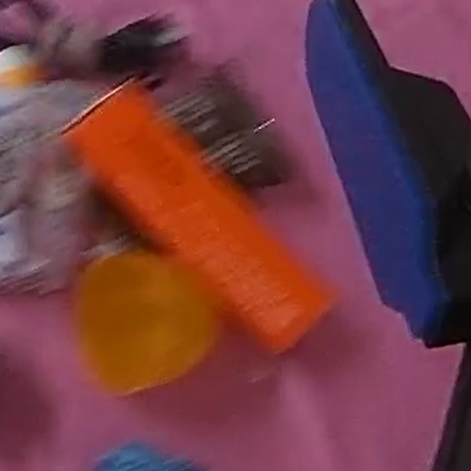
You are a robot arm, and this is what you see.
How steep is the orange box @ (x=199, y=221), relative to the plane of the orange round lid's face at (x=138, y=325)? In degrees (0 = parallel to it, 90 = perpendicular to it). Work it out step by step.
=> Ends: lower (x=310, y=330); upper (x=91, y=107)
Axis, upper to lower (right, down, forward): (0.69, 0.72, 0.10)
Other normal: (0.19, -0.14, -0.97)
Result: 4 deg
